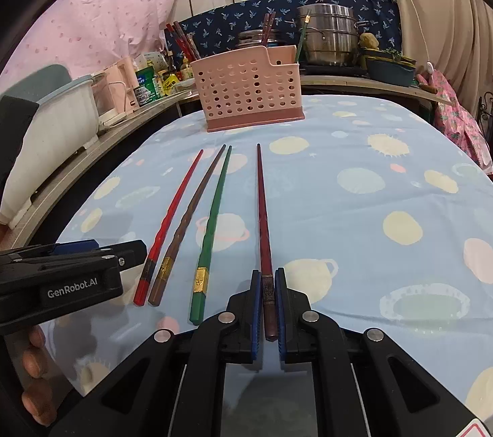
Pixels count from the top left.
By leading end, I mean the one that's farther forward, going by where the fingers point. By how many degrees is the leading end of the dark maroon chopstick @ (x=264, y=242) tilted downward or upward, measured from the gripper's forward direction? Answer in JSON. {"direction": "up", "degrees": 28}
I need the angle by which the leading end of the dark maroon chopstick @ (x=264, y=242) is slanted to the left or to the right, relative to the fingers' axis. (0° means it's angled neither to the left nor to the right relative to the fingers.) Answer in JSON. {"direction": "left", "degrees": 4}
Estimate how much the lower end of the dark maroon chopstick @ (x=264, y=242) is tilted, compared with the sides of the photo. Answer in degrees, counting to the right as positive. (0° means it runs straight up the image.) 4
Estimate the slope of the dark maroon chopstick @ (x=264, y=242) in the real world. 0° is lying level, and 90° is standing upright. 3°
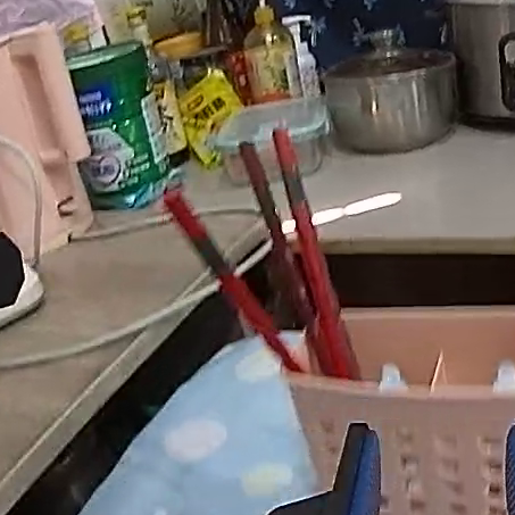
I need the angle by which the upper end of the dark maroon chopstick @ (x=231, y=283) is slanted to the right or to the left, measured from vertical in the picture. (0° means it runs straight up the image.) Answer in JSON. {"direction": "left", "degrees": 36}
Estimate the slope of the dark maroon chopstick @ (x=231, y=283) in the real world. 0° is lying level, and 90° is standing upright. 71°
